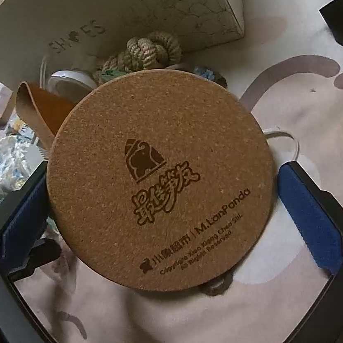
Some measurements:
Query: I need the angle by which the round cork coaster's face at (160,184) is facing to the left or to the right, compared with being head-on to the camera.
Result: 6° right
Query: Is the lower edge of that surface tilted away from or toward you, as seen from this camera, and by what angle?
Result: 6° away
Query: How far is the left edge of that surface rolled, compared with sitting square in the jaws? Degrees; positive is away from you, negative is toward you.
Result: -8
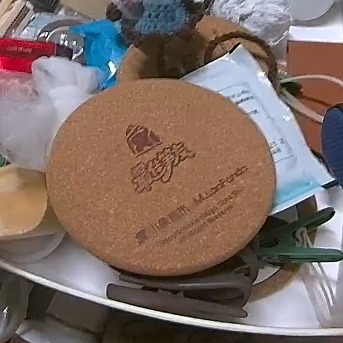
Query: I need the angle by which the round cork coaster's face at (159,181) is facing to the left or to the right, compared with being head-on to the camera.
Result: 2° right
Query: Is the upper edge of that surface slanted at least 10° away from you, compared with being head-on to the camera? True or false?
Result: True
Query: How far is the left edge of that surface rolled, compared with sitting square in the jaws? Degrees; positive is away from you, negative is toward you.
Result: -1
